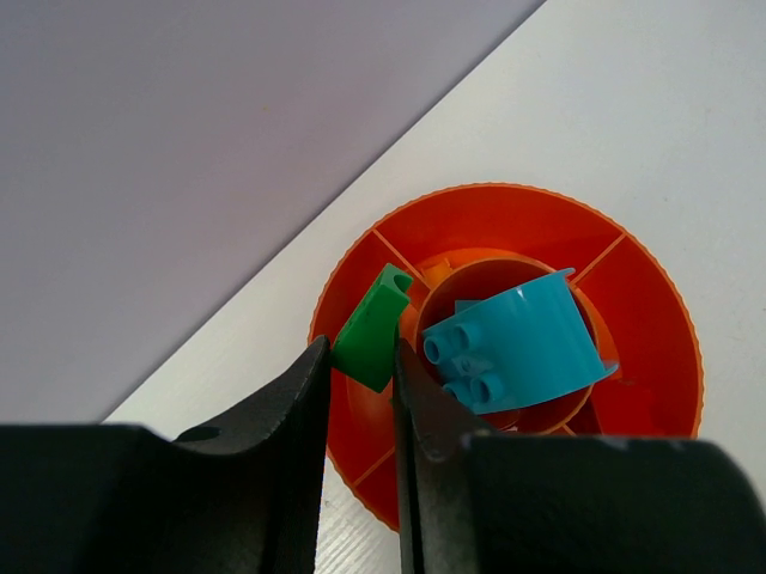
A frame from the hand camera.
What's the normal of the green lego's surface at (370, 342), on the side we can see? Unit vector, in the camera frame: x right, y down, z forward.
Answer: (0.02, 0.44, -0.90)
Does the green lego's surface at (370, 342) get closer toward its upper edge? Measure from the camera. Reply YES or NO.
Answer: YES
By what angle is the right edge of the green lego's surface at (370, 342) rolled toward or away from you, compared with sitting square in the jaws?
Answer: away by 1°
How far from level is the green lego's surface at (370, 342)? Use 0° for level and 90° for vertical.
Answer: 46°
